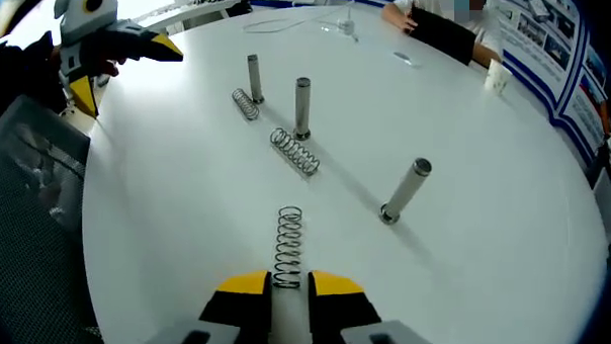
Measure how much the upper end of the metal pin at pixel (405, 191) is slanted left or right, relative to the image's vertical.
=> right by 35 deg
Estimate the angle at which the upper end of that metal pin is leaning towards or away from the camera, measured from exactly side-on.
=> towards by 49 deg
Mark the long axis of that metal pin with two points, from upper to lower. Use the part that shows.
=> (426, 159) and (383, 221)
